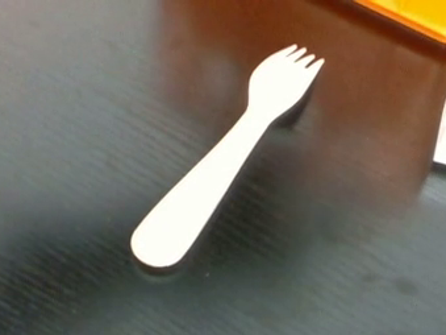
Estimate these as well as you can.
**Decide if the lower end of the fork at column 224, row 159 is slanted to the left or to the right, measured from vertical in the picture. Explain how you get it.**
Ends: lower column 146, row 266; upper column 306, row 45
Result: to the left

